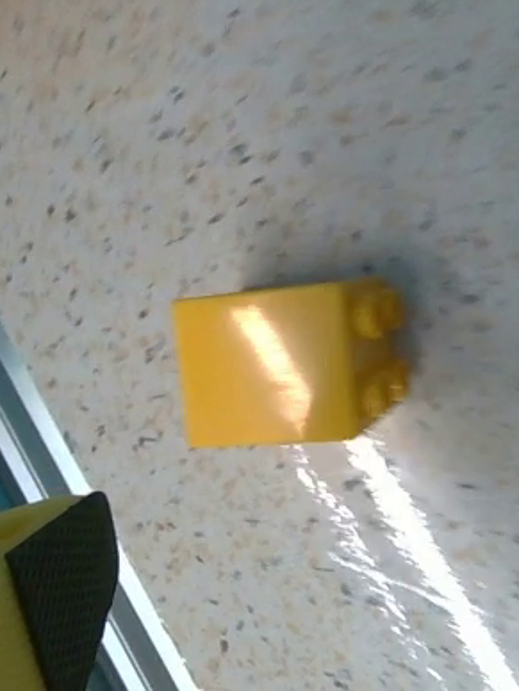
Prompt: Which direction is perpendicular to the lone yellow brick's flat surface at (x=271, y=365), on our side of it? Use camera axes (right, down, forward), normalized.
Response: [-0.44, 0.14, -0.89]

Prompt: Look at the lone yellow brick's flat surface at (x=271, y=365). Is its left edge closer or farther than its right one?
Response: farther

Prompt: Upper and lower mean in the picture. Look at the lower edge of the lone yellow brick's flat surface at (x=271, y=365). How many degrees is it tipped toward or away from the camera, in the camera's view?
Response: away from the camera by 11°

